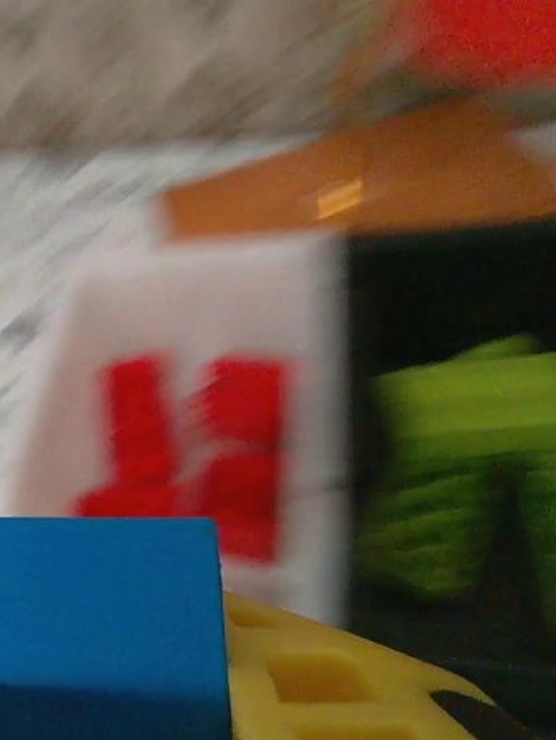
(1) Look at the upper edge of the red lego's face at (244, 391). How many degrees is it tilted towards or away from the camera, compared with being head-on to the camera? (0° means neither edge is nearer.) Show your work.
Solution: Normal (right, down, forward): [-0.06, -0.58, -0.81]
Result: Away from the camera by 34°
